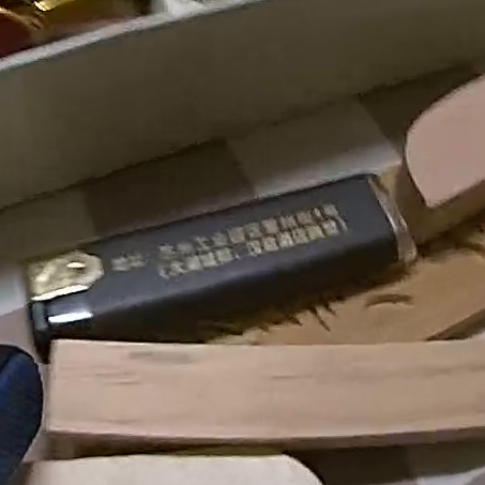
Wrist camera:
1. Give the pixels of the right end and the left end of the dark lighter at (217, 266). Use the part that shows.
(407, 219) and (27, 308)
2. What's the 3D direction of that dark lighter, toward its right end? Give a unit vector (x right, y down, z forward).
x=0.97, y=-0.23, z=0.13
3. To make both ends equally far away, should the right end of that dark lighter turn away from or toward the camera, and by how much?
turn it 5° toward the camera
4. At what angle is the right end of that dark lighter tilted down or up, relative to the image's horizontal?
13° up
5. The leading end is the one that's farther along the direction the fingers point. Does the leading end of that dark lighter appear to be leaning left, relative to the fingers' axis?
no
